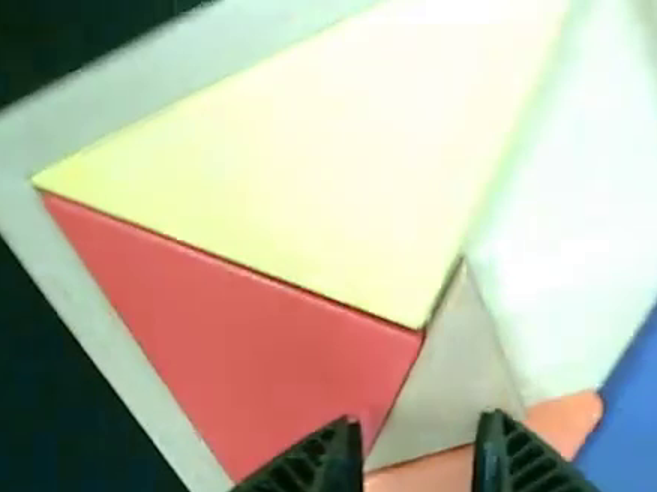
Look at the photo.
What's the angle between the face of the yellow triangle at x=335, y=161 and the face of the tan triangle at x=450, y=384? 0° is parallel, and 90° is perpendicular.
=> 1°
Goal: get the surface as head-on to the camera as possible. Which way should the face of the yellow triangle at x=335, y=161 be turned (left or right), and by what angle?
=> turn it 7° right
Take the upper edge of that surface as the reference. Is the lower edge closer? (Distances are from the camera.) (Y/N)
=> N
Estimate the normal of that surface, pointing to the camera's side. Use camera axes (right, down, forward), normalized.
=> (-0.12, 0.37, -0.92)
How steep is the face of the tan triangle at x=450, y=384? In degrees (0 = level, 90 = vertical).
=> 0°
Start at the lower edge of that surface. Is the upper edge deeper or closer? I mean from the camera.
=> closer
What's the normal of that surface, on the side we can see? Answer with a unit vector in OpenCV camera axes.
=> (-0.14, 0.36, -0.92)
